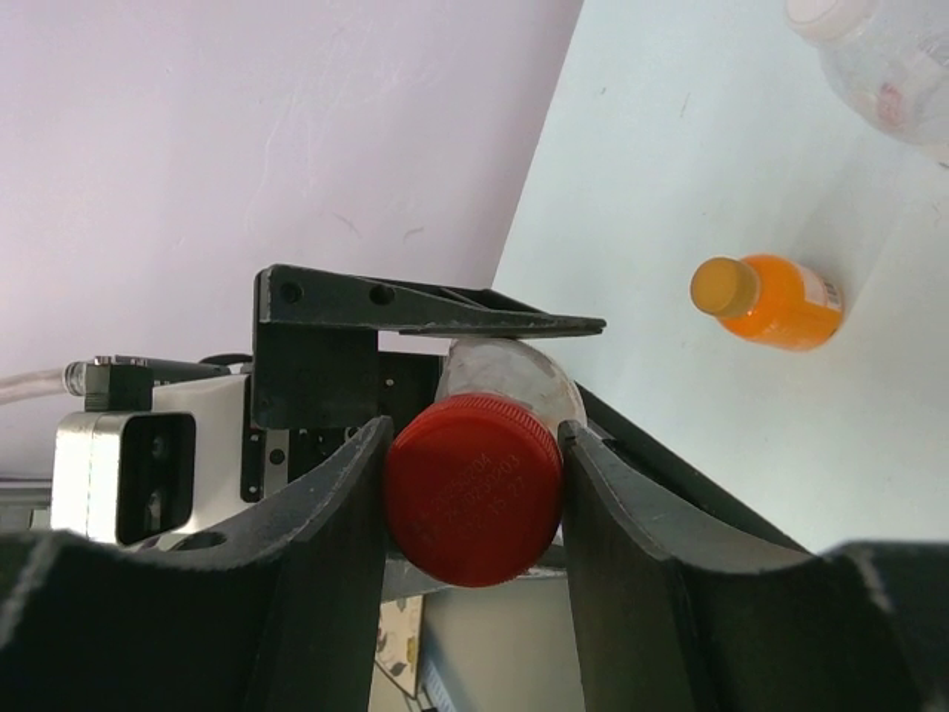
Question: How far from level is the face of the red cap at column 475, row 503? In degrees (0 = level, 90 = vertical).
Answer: 54°

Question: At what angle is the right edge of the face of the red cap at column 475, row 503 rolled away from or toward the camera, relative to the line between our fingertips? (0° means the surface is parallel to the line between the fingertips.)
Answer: Toward the camera by 4°

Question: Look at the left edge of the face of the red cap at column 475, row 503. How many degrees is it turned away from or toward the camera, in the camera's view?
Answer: Away from the camera by 5°

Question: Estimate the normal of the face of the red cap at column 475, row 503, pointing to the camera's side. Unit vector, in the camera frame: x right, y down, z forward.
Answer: (-0.08, -0.03, -1.00)

